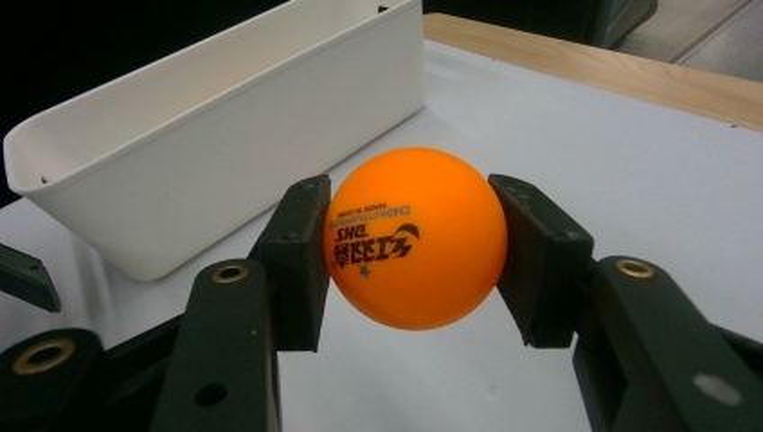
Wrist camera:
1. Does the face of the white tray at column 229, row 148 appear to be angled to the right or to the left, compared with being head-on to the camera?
Right
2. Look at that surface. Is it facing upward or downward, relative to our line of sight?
Down
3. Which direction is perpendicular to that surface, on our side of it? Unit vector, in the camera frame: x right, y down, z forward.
x=0.64, y=0.51, z=-0.57
